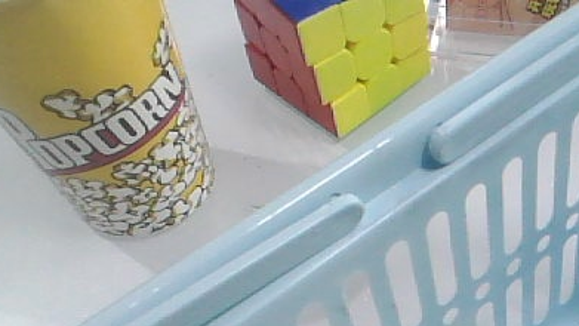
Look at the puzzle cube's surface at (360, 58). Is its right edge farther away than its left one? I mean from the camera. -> yep
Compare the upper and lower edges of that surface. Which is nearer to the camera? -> the upper edge
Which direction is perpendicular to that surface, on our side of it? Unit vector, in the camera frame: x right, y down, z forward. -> x=0.54, y=0.51, z=-0.66
